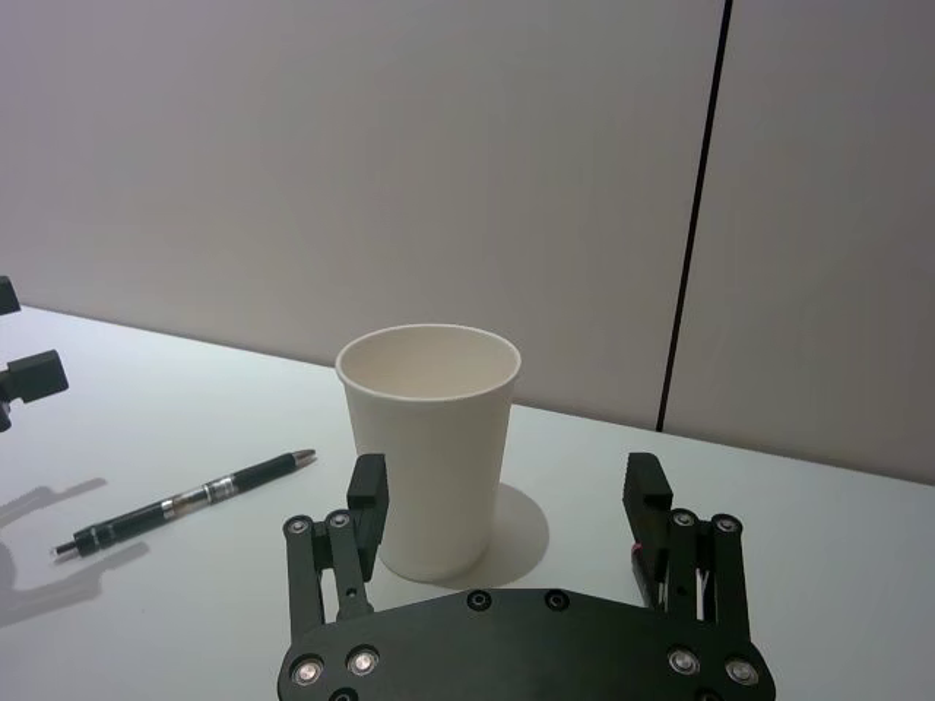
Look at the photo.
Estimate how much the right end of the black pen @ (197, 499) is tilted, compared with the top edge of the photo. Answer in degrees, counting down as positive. -21
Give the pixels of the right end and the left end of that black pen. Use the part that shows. (315, 453) and (52, 555)
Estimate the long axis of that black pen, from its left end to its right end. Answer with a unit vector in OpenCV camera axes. x=0.78, y=-0.26, z=0.56
